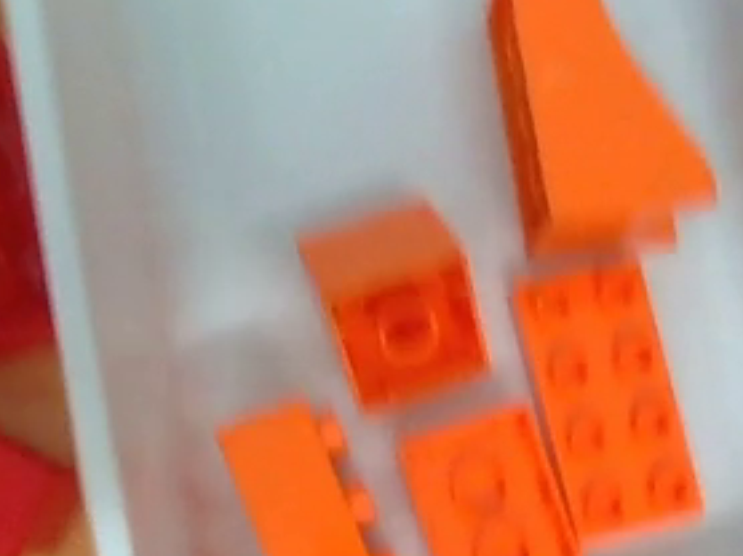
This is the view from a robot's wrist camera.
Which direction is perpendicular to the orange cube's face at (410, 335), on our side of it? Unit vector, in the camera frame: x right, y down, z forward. (0.14, 0.32, -0.94)
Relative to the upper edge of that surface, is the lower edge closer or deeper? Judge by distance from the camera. deeper
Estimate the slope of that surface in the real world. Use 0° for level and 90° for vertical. 34°
